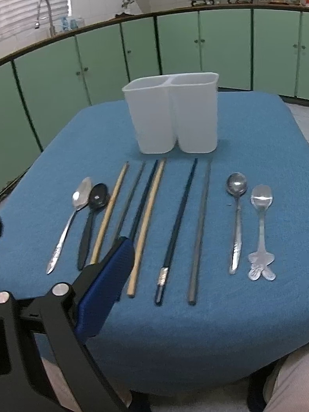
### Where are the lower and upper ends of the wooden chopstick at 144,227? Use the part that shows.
130,297 and 163,158

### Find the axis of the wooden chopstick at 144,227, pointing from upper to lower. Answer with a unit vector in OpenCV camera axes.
(-0.18, 0.73, -0.66)

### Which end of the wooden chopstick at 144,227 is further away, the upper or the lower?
the upper end

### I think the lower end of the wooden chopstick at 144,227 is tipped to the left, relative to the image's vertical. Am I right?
yes

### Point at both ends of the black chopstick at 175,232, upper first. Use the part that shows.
196,158 and 156,305

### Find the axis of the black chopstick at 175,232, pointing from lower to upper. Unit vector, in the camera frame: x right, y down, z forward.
(0.29, -0.72, 0.63)

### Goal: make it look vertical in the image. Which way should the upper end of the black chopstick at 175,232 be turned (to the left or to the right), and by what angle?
turn it to the left by 15 deg

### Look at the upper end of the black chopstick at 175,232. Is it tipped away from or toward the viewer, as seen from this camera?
away from the viewer

